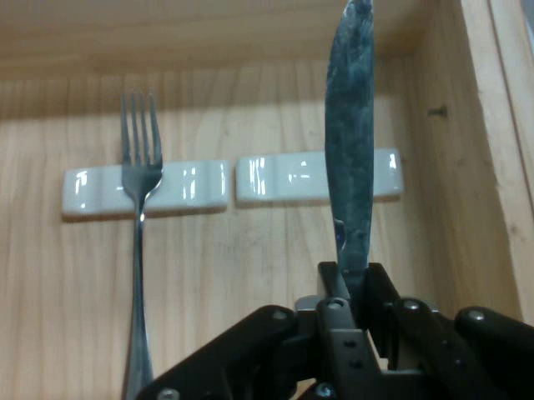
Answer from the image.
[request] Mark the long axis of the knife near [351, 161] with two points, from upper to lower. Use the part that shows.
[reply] [349, 0] and [353, 314]
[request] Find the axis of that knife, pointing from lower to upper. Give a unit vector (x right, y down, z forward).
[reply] (-0.05, -0.98, -0.20)
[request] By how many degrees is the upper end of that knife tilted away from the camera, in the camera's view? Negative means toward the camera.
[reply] -8
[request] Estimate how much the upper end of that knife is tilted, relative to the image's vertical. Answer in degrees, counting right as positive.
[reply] -1
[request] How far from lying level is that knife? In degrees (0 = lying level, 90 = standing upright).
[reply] 28 degrees
